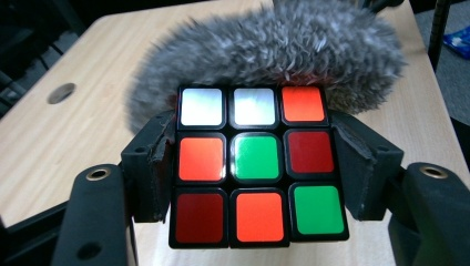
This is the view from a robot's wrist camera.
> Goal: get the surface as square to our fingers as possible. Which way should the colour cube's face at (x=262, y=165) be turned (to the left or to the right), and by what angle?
Turn it 1° left.
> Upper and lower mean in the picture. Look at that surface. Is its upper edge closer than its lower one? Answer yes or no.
No.
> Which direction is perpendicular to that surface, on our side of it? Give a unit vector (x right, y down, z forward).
[0.01, -0.35, -0.94]
